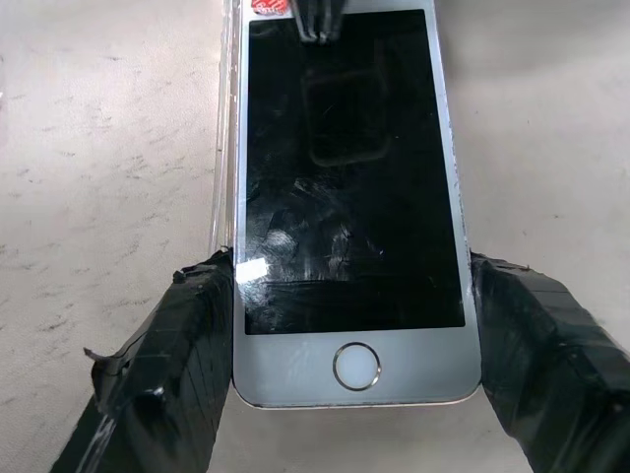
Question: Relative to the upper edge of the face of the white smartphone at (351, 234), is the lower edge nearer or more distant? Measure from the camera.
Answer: nearer

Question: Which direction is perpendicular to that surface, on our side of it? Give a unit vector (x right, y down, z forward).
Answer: (-0.05, -0.25, -0.97)

